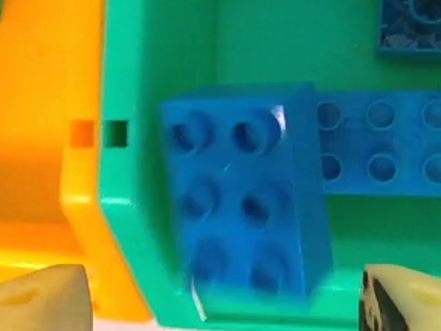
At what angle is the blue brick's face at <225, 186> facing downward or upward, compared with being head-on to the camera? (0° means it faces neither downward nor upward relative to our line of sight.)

20° down

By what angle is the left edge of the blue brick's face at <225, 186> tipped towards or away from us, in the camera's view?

18° away

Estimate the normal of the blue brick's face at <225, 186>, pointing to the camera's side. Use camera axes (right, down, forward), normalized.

[-0.30, 0.30, -0.90]

